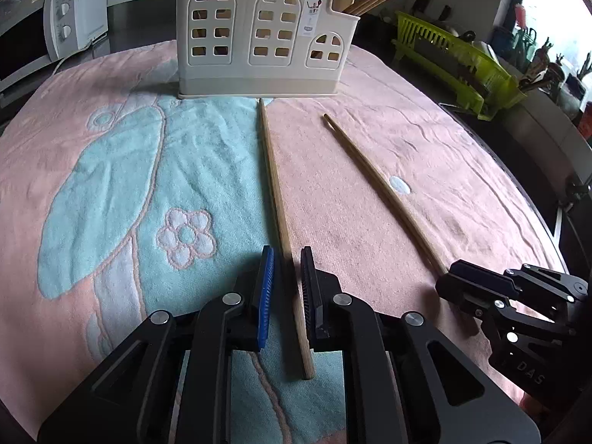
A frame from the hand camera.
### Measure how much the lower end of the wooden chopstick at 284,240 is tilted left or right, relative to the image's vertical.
10° right.

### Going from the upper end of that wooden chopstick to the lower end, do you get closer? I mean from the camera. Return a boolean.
True

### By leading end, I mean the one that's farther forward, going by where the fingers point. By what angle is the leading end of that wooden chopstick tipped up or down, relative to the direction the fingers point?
38° up.

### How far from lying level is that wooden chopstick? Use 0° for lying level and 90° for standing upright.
1°.

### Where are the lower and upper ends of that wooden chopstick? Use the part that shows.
310,379 and 260,98

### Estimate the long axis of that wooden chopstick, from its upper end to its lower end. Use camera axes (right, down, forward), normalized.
(0.18, 0.85, -0.49)

